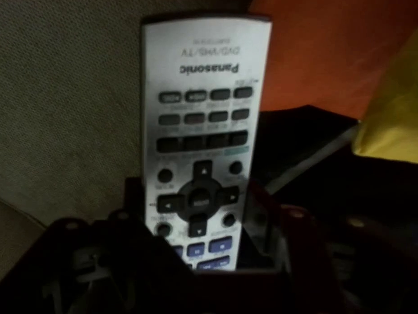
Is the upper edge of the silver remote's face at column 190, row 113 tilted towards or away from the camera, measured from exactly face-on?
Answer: towards
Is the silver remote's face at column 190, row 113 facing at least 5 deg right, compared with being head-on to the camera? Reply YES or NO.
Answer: YES
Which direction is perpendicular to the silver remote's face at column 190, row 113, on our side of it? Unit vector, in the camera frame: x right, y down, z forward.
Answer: (0.36, 0.39, -0.85)
